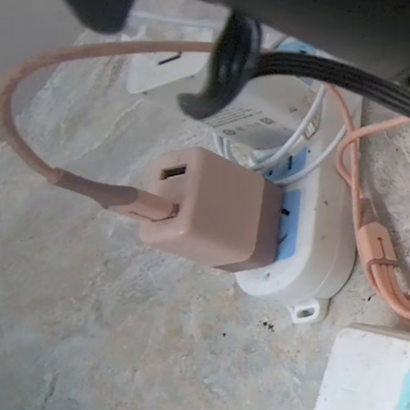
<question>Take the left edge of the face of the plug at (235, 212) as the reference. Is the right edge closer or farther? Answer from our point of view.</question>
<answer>farther</answer>
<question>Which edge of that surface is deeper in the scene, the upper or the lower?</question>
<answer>the upper edge</answer>
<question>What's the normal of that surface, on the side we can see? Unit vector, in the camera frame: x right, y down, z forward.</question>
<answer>x=0.65, y=-0.13, z=-0.75</answer>
